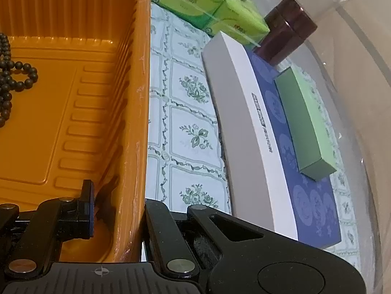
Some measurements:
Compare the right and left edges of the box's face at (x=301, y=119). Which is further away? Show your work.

Normal (right, down, forward): [-0.70, -0.33, -0.63]
Result: left

